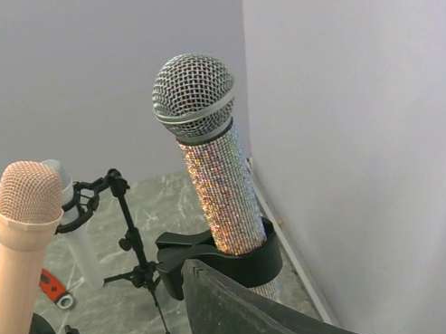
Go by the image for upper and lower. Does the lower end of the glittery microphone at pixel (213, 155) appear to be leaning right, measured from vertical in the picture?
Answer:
yes
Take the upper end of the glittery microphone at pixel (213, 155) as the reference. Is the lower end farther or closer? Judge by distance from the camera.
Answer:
farther
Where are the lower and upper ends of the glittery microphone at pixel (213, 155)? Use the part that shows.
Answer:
(243, 254) and (182, 53)
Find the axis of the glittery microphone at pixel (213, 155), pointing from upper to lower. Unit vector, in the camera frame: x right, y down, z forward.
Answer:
x=0.23, y=0.78, z=0.58
